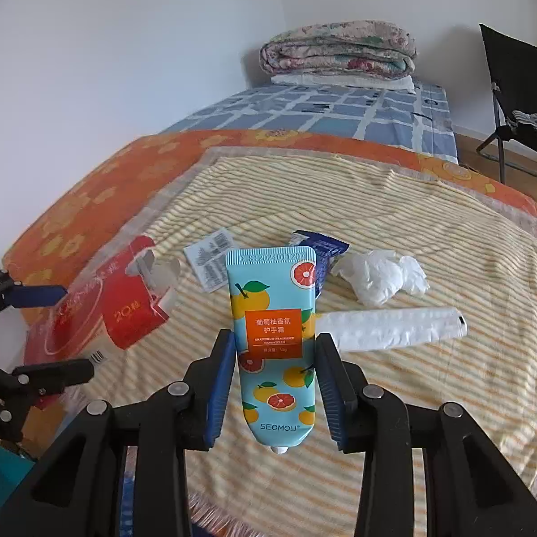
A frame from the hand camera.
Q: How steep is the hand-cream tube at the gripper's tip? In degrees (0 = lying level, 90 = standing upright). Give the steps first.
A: Ends: lower 278,453; upper 272,247
Axis, upper to lower (right, down, forward): x=0.03, y=0.99, z=0.15
Up: x=-0.14, y=-0.64, z=-0.76
Result: 48 deg
